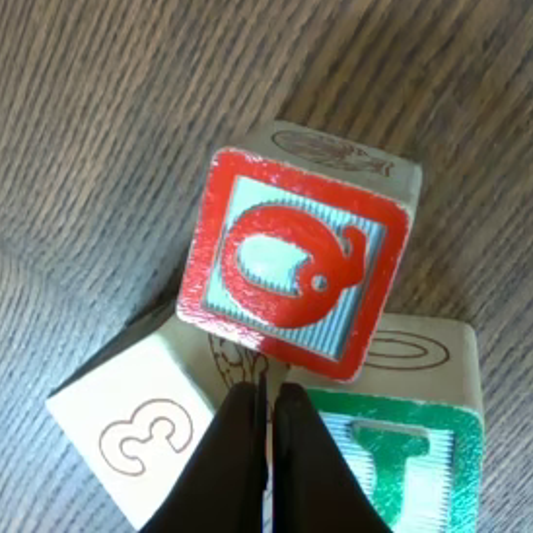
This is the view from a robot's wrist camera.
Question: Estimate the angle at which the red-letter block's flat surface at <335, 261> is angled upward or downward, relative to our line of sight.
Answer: 20° downward.

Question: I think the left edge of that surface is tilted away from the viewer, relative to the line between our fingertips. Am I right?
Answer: Yes.

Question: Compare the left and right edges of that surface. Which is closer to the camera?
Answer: The right edge.

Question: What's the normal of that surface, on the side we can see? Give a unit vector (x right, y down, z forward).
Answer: x=-0.26, y=0.34, z=-0.90

